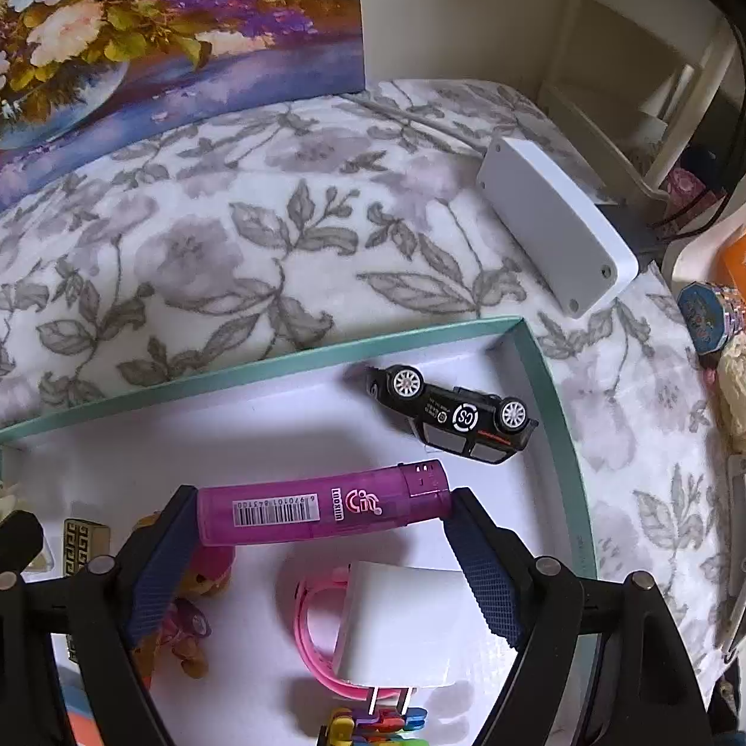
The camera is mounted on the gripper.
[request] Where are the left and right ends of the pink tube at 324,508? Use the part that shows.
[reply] 198,518 and 449,488
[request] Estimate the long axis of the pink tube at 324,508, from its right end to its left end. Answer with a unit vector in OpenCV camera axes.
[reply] x=-0.98, y=0.11, z=-0.17
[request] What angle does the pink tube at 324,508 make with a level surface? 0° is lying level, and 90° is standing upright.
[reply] 2°
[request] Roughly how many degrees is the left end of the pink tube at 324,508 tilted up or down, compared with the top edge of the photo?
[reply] Down by 7°
